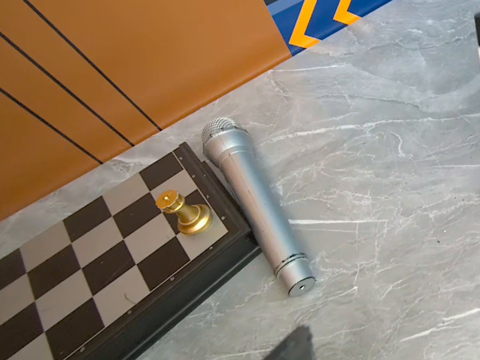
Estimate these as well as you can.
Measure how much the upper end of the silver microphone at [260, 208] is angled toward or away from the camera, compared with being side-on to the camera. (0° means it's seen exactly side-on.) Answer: Away from the camera by 40°.
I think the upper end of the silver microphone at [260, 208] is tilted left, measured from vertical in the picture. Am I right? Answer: Yes.
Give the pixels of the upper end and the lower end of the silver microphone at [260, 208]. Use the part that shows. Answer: [214, 119] and [303, 293]
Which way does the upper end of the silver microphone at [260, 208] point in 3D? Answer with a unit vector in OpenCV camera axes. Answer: (-0.31, -0.67, 0.67)
